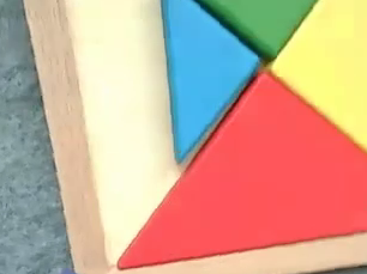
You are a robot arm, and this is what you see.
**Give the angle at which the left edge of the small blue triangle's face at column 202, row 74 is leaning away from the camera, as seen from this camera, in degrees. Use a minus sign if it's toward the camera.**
-7

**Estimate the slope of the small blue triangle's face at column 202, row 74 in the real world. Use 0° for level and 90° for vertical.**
2 degrees.

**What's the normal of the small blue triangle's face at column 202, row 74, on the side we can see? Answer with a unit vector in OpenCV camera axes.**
(0.09, 0.04, -0.99)

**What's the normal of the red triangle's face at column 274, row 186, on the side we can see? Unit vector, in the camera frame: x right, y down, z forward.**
(0.12, 0.04, -0.99)

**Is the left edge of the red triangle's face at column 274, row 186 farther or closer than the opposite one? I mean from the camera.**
Closer.

